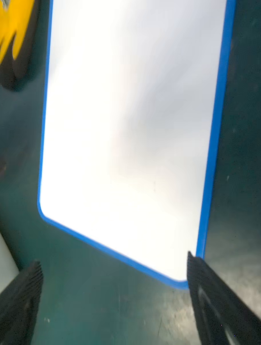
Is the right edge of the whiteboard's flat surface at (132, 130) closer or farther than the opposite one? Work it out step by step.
Normal (right, down, forward): (-0.48, 0.03, -0.88)
Result: closer
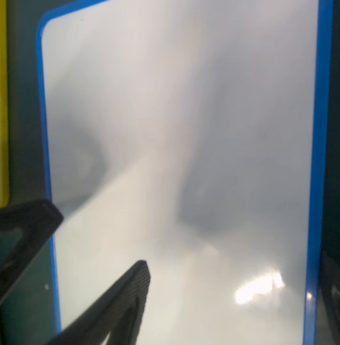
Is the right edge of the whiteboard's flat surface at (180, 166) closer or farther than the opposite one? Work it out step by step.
Normal (right, down, forward): (-0.58, 0.12, -0.80)
Result: closer
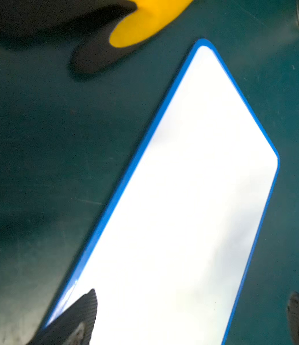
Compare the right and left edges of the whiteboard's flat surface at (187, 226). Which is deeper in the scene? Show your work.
Normal (right, down, forward): (0.46, 0.04, -0.89)
Result: right
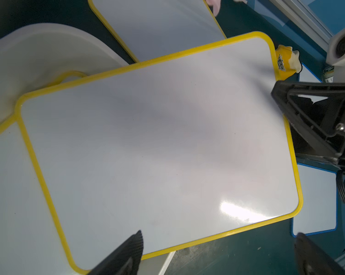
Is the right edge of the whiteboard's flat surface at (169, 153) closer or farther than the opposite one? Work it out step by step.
Normal (right, down, forward): (-0.27, 0.06, -0.96)
Result: closer
